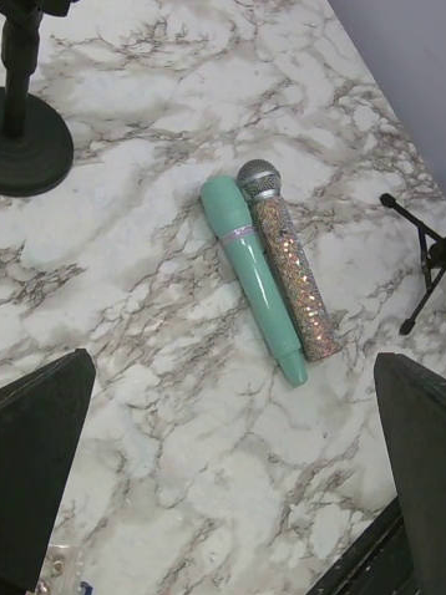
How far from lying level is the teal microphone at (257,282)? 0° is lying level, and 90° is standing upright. 3 degrees.
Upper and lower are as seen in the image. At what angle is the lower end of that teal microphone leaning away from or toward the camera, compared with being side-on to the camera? 3 degrees toward.
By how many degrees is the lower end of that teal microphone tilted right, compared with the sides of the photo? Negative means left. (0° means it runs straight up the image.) 24
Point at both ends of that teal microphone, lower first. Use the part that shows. (302,384) and (211,178)
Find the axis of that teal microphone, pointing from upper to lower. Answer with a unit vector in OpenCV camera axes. [0.40, 0.91, -0.06]
